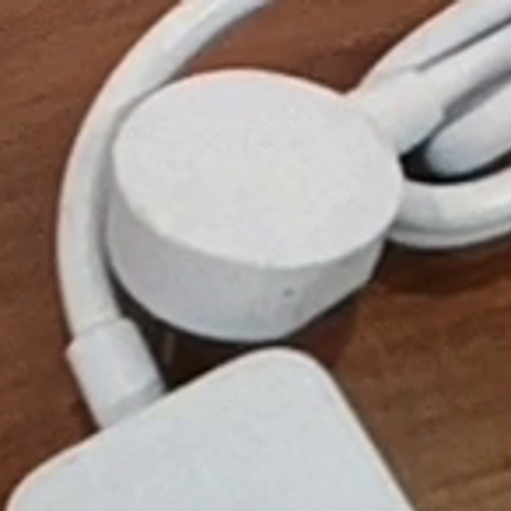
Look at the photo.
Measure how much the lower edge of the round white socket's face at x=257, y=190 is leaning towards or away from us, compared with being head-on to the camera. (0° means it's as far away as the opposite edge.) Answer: Towards us by 42 degrees.
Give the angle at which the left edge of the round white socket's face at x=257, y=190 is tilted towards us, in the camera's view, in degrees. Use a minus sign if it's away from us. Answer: 12
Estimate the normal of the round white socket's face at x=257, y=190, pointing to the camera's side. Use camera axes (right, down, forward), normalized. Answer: (0.15, -0.62, -0.77)
